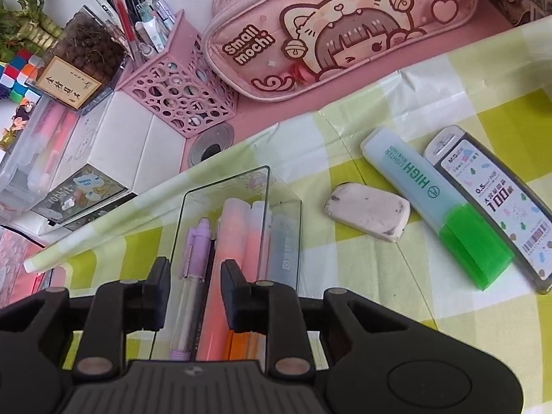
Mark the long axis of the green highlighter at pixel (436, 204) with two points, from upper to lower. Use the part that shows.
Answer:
(369, 134) and (495, 279)
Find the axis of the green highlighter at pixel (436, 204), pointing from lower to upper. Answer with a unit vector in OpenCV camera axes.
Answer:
(-0.38, -0.67, 0.64)
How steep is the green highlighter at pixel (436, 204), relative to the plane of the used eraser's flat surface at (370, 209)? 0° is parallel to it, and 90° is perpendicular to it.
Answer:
1°.
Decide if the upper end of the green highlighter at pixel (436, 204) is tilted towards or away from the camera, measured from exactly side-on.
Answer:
Away from the camera.
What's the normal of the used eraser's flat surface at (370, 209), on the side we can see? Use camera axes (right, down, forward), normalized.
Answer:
(-0.54, -0.41, -0.73)
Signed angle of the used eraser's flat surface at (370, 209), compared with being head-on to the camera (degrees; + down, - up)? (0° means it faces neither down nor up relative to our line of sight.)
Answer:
-25
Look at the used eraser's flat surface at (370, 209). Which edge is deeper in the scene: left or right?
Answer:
The left edge.
